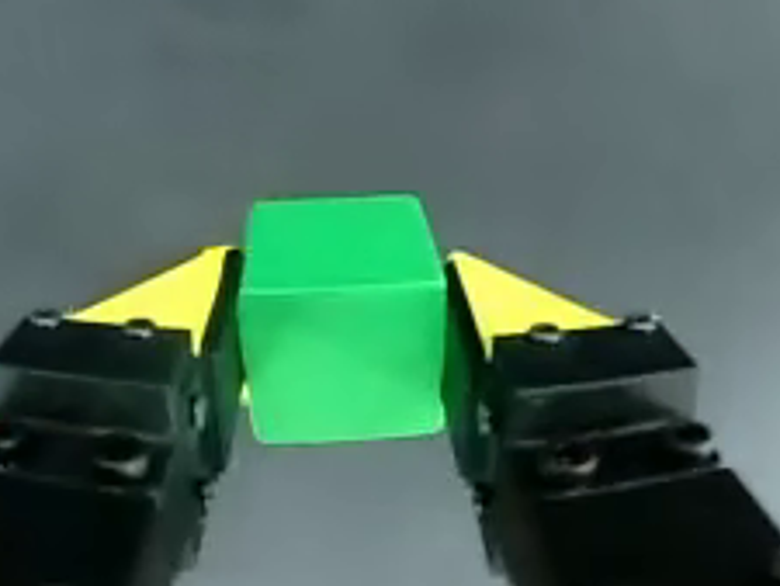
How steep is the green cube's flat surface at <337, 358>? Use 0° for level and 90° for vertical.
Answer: 6°
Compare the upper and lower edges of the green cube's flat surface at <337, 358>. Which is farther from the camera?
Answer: lower
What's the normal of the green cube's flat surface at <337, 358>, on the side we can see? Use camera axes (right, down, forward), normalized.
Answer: [0.06, 0.57, -0.82]
